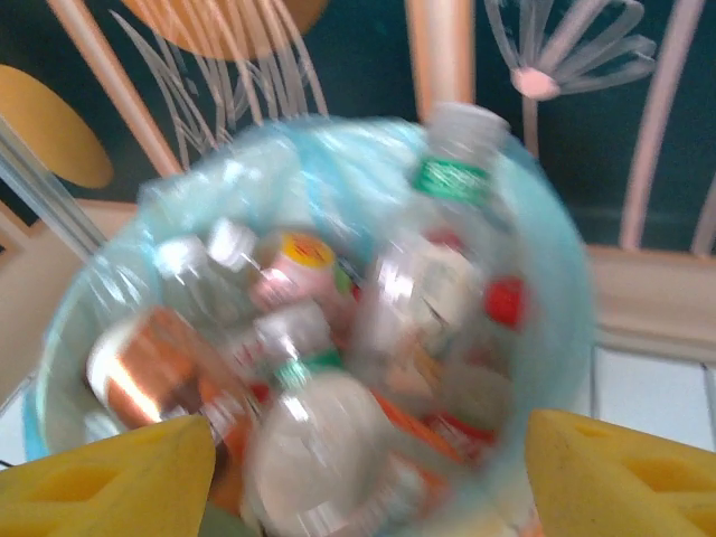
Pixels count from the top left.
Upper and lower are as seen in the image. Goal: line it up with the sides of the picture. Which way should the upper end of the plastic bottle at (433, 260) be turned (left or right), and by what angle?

Turn it left by 13 deg

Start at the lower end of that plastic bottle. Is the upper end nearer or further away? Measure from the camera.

Further away

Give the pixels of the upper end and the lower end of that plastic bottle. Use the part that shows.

(468, 105) and (399, 409)

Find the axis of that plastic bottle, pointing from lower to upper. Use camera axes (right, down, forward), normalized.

[0.24, -0.96, 0.15]

